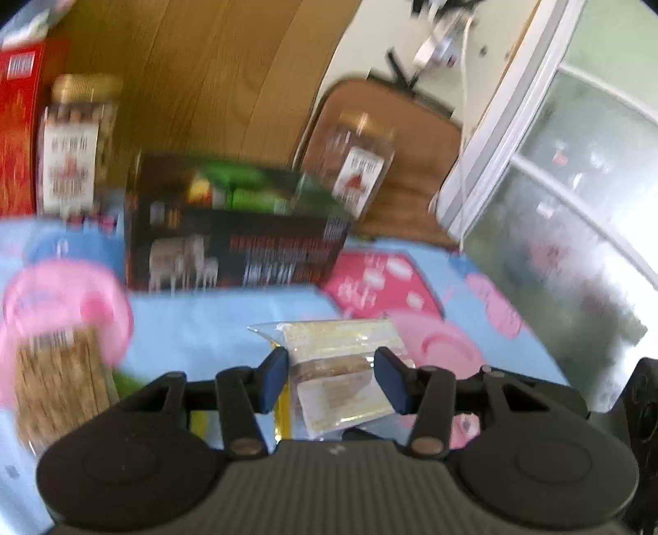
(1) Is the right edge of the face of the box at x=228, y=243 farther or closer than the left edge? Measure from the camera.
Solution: Farther.
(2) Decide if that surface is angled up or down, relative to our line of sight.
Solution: Down.
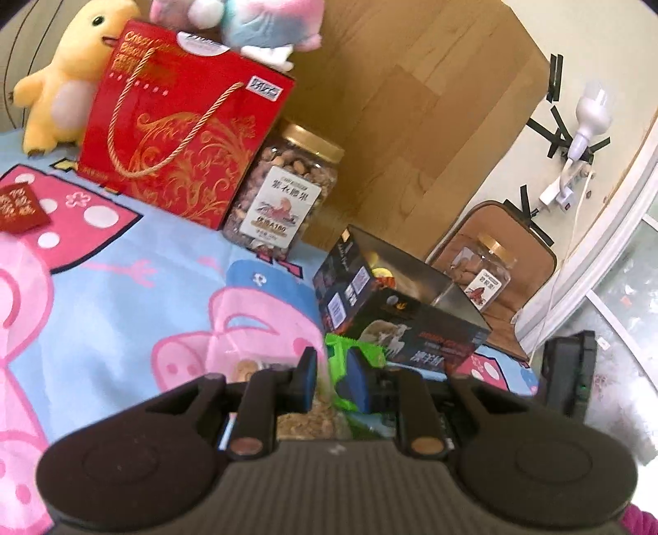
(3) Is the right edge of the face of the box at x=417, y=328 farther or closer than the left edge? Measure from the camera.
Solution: Farther.
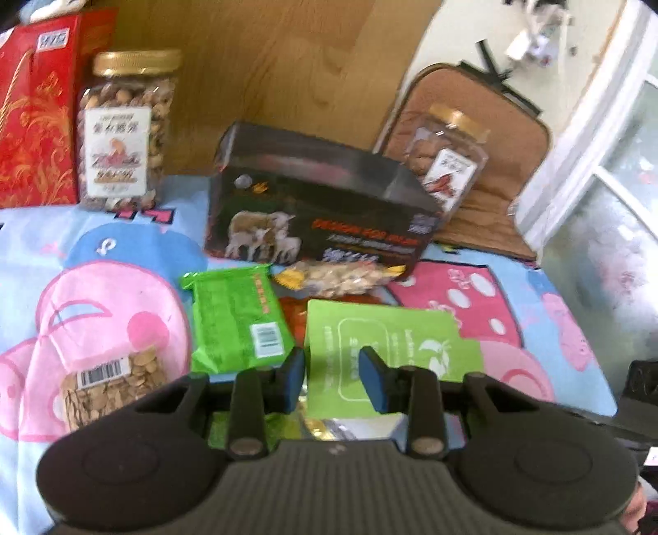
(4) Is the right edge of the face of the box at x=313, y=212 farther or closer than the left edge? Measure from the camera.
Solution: Farther.
